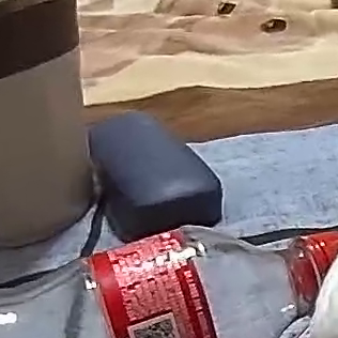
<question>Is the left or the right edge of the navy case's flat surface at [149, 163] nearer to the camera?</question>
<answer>Right.</answer>
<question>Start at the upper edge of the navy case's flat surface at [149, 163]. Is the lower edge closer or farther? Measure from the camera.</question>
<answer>Closer.</answer>
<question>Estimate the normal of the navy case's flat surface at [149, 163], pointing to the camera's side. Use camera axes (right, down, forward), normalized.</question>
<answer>(-0.14, -0.89, -0.44)</answer>
